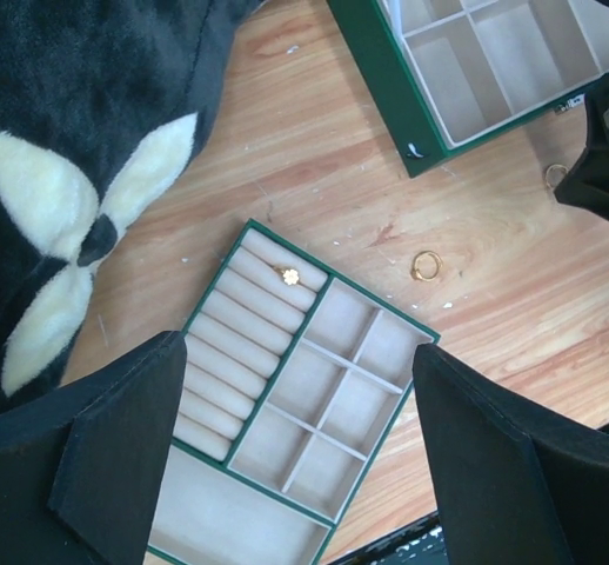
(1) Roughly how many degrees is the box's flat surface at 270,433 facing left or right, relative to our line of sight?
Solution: Right by 6 deg
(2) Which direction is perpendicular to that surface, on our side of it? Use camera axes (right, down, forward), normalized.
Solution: [0.16, 0.03, -0.99]
